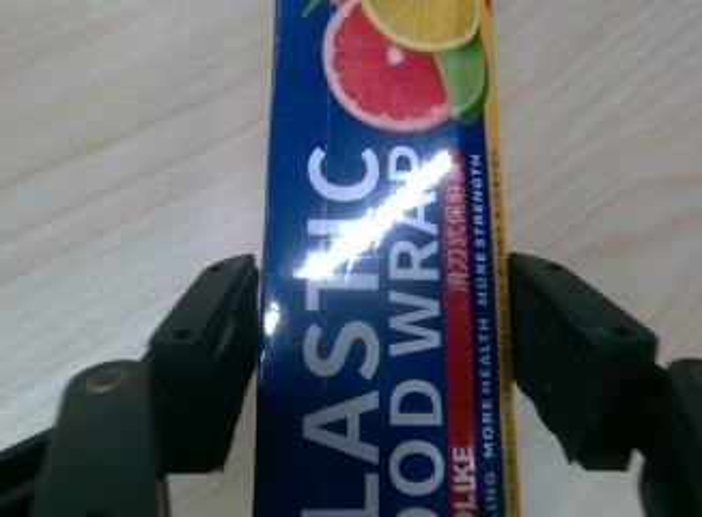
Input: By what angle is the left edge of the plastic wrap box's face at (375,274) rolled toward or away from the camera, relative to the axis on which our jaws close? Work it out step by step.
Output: Normal (right, down, forward): (0.02, -0.26, -0.97)
Line between the fingertips: (1.00, 0.00, 0.03)
Result: away from the camera by 1°
